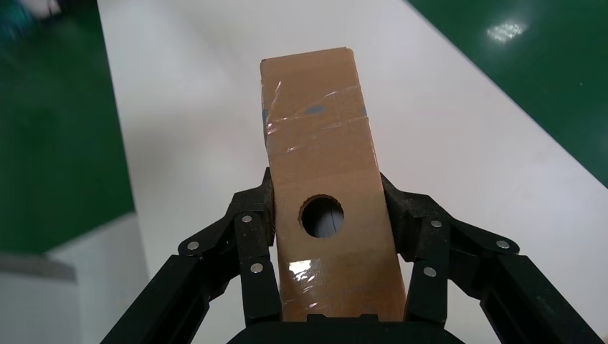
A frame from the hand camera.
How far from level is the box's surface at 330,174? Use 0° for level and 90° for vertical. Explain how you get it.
Normal (right, down, forward): [-0.05, -0.36, -0.93]
Up: [-0.12, -0.42, -0.90]
Result: 5°

